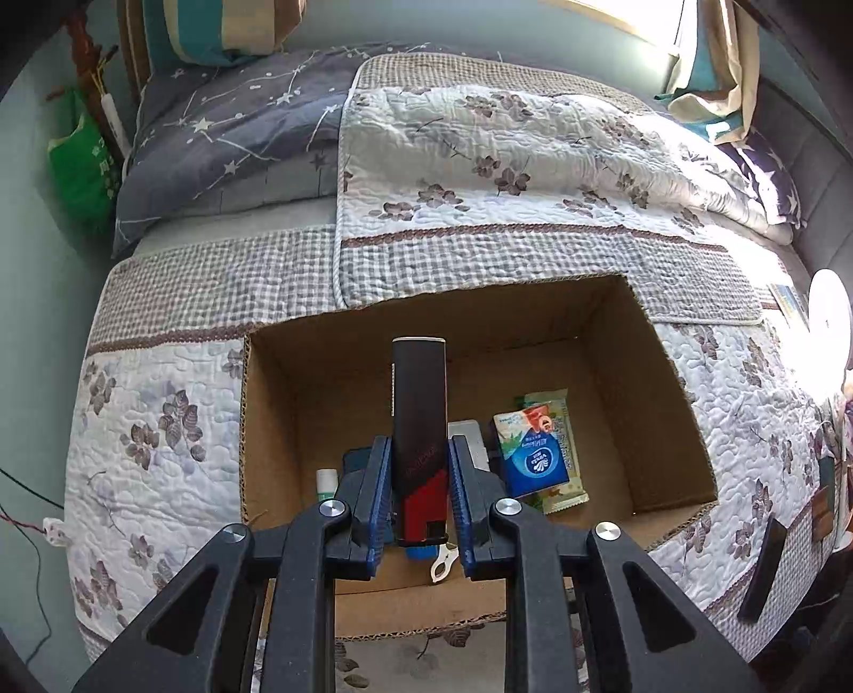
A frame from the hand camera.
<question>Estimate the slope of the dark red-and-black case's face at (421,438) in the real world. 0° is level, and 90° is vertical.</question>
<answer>17 degrees</answer>
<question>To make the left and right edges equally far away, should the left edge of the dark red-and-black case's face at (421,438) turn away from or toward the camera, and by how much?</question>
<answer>turn it 3 degrees away from the camera</answer>
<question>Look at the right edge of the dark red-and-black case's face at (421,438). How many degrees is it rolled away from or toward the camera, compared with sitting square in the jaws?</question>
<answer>2 degrees away</answer>
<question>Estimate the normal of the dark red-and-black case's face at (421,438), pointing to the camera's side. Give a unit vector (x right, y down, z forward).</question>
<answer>(0.07, -0.22, -0.97)</answer>
